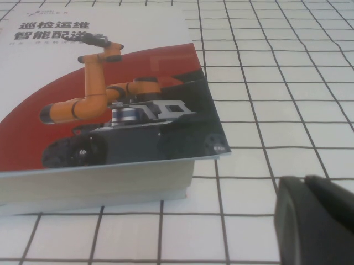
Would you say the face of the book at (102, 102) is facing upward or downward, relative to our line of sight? up
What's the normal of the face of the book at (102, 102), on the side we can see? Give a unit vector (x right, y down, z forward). (0.01, -0.76, -0.65)
